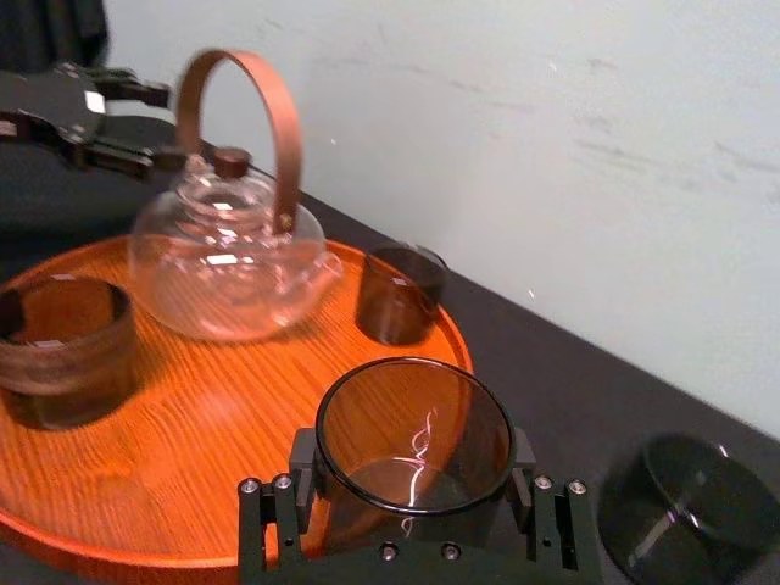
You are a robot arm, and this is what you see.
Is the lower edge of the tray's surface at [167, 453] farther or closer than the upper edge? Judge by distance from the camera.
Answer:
closer
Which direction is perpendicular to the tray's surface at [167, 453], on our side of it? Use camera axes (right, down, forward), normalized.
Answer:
(0.18, -0.85, -0.50)
